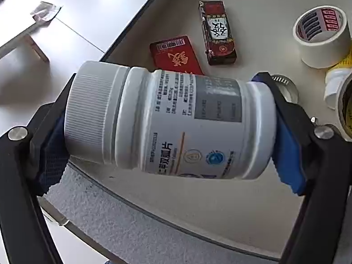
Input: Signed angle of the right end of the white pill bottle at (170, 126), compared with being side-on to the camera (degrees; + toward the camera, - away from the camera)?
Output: -1
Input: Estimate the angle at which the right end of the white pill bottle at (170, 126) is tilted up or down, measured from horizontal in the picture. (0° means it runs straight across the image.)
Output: Down by 7°
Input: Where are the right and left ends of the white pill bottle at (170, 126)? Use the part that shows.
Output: (275, 133) and (66, 107)
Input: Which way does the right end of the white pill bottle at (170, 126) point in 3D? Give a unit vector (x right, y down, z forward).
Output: (0.99, 0.12, 0.04)
